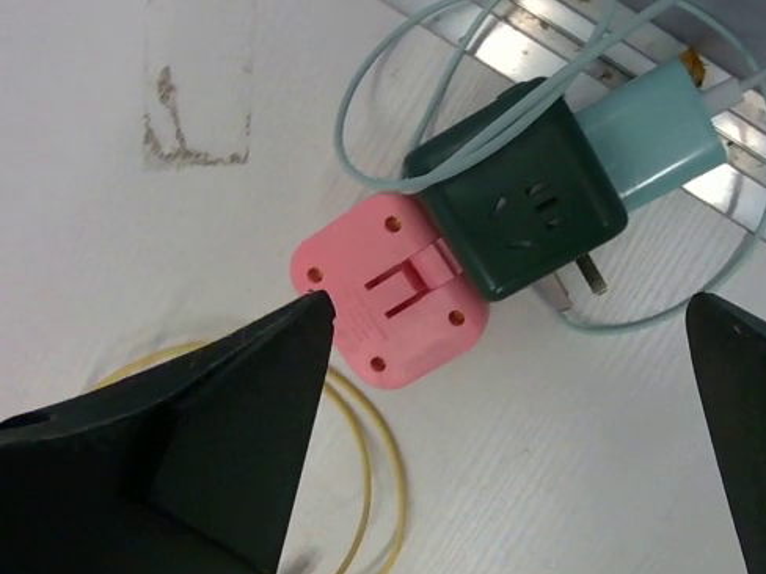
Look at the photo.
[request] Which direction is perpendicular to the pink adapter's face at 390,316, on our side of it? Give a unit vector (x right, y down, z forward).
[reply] (-0.28, 0.31, -0.91)
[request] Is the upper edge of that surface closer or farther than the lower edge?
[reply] Closer.
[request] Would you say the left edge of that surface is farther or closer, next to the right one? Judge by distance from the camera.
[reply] Farther.
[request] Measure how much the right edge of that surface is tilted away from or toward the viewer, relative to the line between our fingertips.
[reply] 4 deg toward.
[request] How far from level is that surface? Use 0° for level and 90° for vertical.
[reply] 6 deg.
